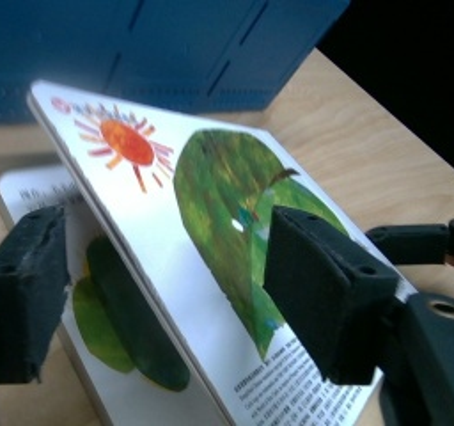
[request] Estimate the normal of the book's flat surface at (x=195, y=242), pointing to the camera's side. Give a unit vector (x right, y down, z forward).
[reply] [0.66, -0.57, -0.50]
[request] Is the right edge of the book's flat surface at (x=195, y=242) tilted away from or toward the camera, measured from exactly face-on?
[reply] away
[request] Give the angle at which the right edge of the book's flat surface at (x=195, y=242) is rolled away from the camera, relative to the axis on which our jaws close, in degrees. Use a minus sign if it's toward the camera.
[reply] 31
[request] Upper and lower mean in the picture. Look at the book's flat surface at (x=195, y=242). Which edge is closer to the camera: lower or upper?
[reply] lower
